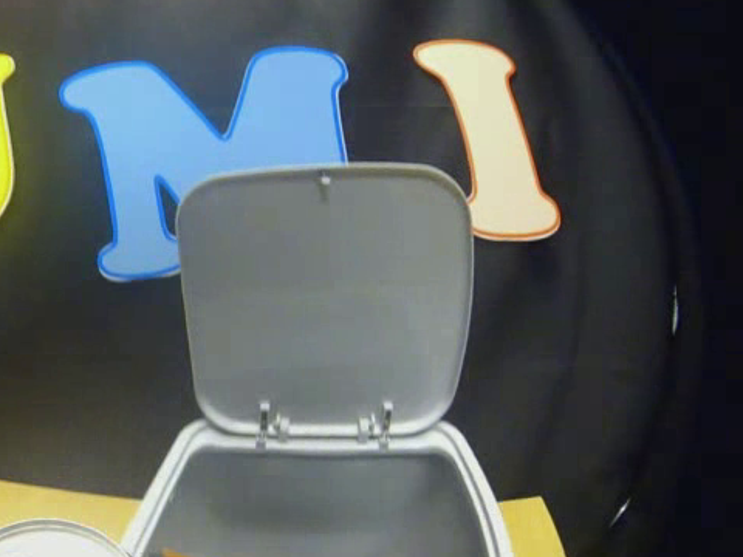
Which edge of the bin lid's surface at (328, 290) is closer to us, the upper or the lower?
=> upper
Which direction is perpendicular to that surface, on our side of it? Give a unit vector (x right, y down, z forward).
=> [0.19, 0.26, -0.95]
